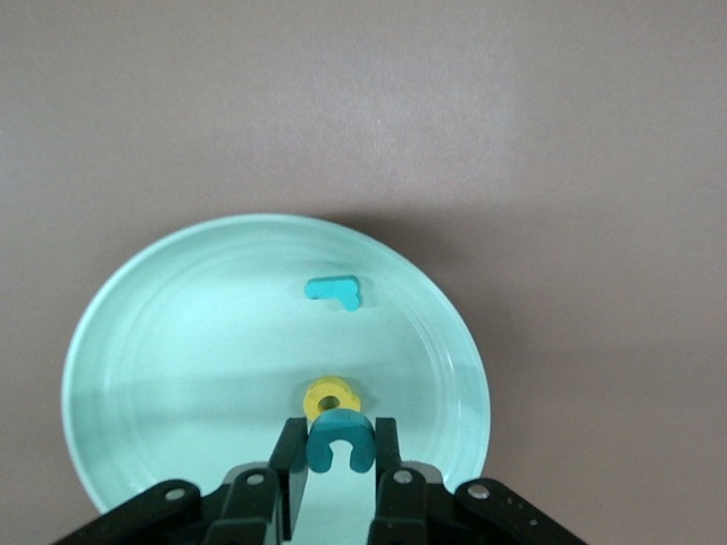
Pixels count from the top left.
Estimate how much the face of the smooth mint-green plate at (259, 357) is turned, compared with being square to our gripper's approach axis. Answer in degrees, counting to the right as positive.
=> 1
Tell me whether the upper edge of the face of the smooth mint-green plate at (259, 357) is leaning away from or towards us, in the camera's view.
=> Towards.
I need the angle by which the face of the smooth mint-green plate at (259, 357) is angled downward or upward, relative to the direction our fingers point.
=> Down by 8 deg.
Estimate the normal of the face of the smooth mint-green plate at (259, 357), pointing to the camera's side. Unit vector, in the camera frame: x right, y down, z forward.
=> x=0.01, y=0.21, z=-0.98
